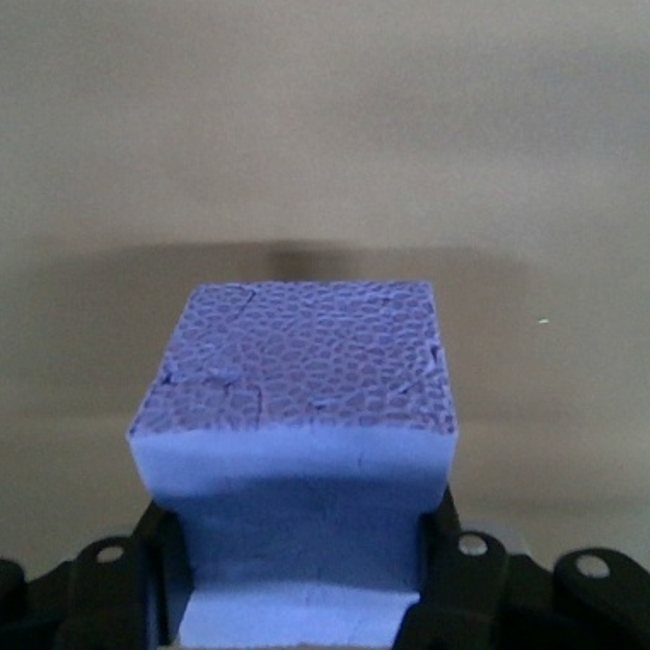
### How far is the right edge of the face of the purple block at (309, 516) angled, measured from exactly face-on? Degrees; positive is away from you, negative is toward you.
-4

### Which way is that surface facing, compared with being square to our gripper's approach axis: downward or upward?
Down

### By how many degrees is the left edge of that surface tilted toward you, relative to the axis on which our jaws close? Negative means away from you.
-1

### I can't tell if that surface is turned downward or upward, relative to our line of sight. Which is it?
Down

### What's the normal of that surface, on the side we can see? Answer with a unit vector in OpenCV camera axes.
(-0.04, 0.52, -0.85)

